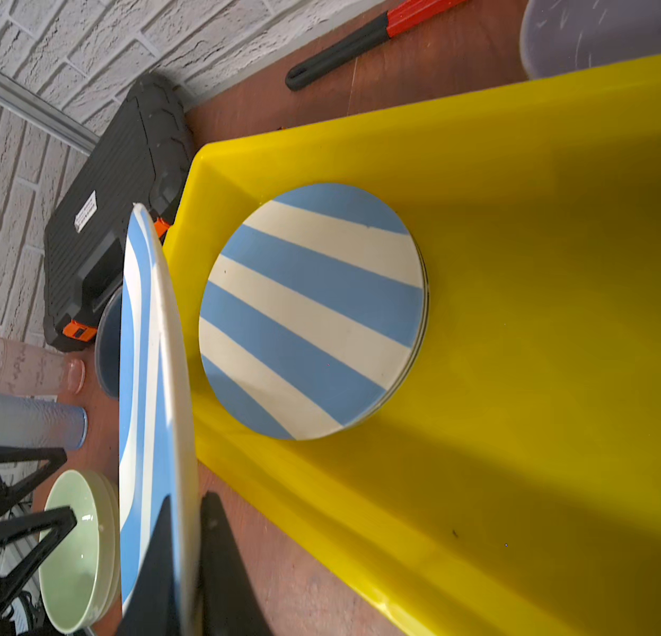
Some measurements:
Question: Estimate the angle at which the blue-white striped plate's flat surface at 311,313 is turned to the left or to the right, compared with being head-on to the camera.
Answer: 30° to the left.

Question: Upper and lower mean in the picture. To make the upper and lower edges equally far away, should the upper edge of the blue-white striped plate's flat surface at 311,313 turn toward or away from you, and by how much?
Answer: Turn it 16° toward me.

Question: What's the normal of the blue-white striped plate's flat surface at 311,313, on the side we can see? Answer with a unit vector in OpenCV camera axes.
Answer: [-0.45, -0.24, -0.86]

